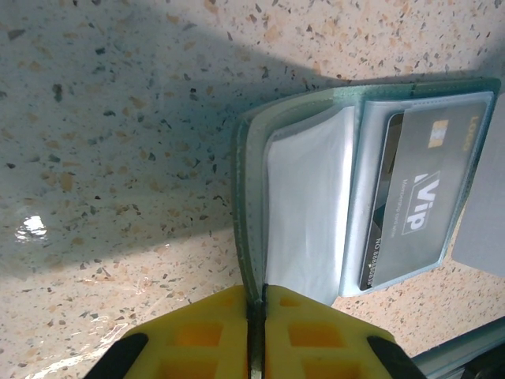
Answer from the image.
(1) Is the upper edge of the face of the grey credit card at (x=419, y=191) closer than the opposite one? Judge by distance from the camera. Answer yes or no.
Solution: Yes
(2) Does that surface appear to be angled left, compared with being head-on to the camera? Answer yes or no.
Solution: No
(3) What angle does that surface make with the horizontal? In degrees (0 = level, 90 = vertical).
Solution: 1 degree
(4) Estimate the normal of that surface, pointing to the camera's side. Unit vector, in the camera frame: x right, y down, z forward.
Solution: x=0.41, y=0.39, z=-0.82
